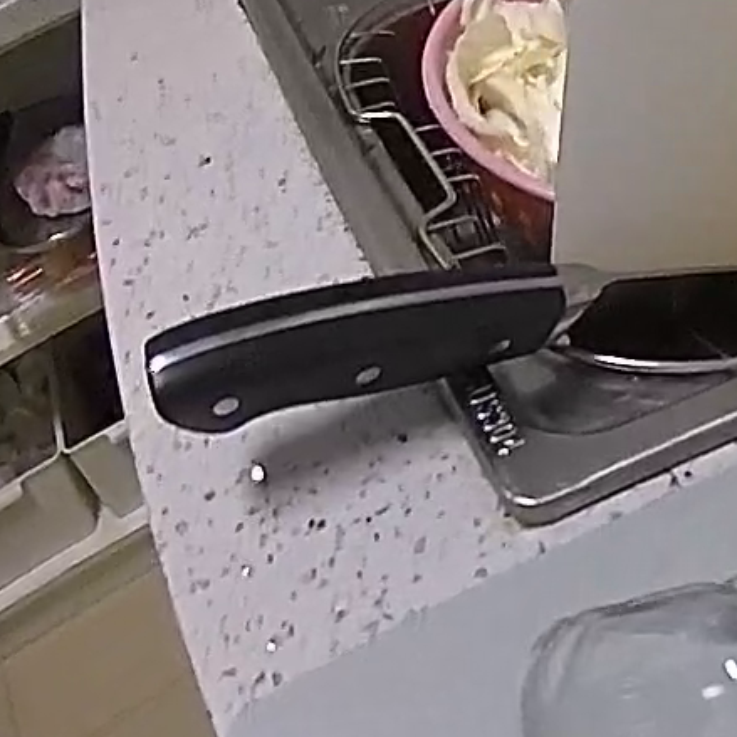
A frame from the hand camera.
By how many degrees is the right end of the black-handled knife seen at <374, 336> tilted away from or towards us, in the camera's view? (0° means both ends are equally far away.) away by 18°
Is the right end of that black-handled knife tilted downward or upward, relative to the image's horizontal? up
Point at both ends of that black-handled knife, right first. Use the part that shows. <604, 292> and <149, 396>
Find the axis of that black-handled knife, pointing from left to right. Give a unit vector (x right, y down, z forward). x=0.94, y=-0.19, z=0.28
